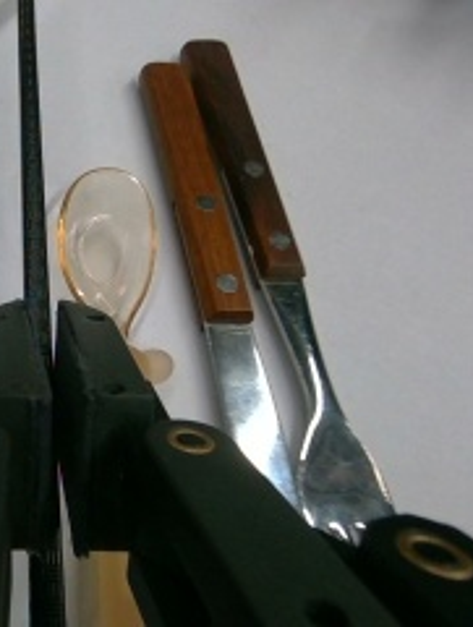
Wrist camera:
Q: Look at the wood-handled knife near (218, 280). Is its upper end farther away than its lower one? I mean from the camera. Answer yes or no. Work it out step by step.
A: Ends: upper (160, 61); lower (276, 507)
Axis, lower to upper (right, down, forward): x=-0.22, y=-0.91, z=0.35
Result: Yes
